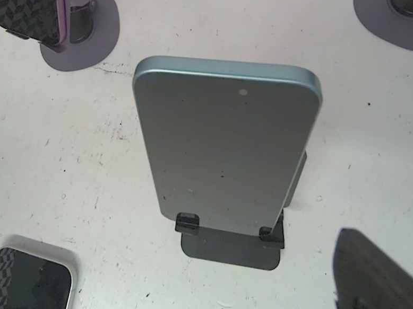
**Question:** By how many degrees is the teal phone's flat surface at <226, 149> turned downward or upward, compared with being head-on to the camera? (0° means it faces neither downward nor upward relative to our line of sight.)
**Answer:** 61° down

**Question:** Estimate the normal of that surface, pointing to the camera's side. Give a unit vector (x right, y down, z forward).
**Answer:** (-0.09, 0.87, -0.48)

